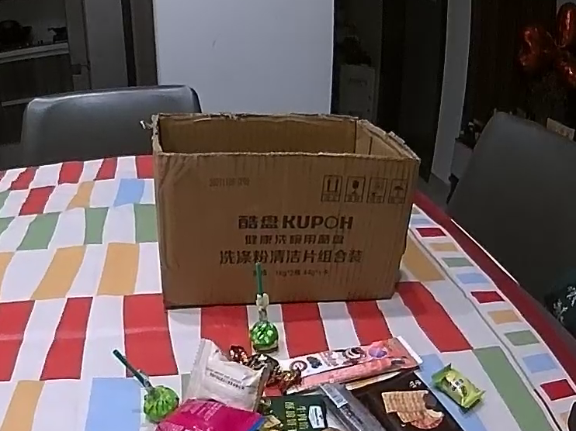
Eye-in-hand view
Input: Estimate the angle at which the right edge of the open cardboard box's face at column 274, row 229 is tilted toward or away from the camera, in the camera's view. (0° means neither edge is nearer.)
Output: Away by 13°.
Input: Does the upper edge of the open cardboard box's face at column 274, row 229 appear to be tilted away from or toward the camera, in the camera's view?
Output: Toward.
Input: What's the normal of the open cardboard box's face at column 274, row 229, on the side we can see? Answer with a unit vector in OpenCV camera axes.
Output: (0.22, 0.44, -0.87)
